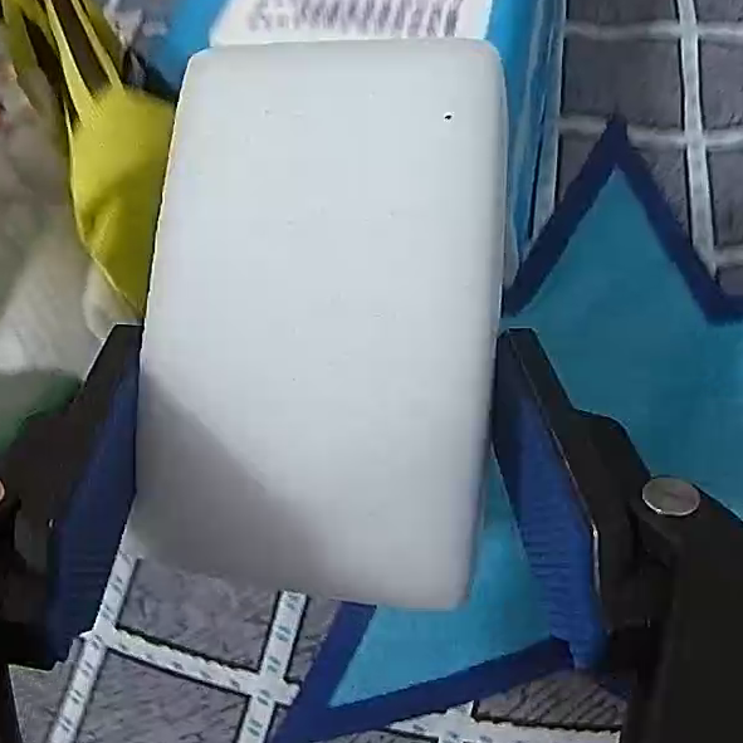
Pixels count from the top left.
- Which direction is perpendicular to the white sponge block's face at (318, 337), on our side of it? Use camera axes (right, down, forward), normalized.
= x=-0.14, y=0.00, z=-0.99
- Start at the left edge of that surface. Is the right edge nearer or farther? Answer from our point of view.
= Nearer.
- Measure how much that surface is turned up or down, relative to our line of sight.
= 3° up.
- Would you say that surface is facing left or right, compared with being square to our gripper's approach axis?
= Left.
